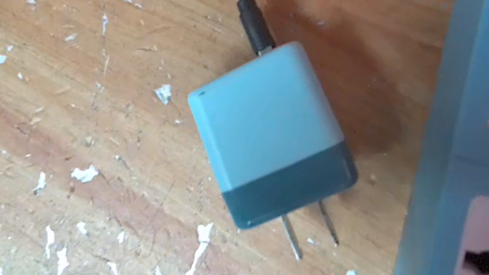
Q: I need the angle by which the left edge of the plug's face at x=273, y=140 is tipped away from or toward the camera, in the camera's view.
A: Away by 3 deg.
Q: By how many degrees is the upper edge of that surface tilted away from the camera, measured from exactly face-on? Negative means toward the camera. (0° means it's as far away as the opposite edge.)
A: -5
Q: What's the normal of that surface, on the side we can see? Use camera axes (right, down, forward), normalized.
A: (-0.12, 0.08, -0.99)
